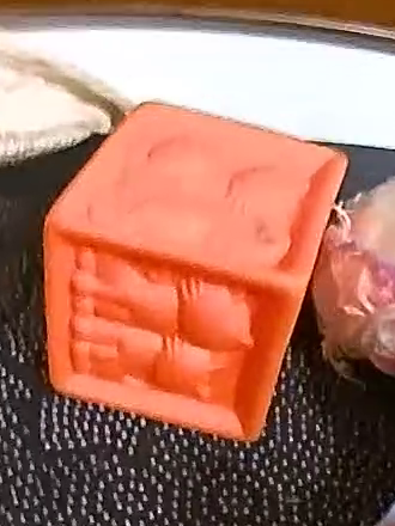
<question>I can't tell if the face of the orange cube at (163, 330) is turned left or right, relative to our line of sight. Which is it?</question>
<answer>Left</answer>
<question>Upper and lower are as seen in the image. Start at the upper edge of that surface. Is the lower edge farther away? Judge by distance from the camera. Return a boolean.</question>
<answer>True</answer>
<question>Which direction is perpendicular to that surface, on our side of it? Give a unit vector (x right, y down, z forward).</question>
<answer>x=-0.24, y=0.59, z=-0.77</answer>
